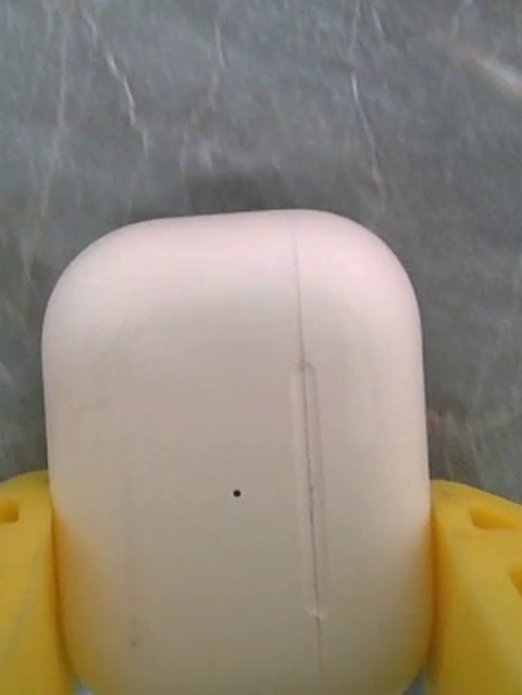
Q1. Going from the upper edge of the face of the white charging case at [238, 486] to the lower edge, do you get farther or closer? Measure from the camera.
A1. farther

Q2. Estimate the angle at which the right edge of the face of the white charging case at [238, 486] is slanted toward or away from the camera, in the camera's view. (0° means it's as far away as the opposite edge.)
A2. 1° toward the camera

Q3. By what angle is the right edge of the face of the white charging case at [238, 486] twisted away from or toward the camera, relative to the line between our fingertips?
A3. 0°

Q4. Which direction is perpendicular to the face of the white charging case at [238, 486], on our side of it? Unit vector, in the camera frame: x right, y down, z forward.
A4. [0.01, 0.10, -0.99]

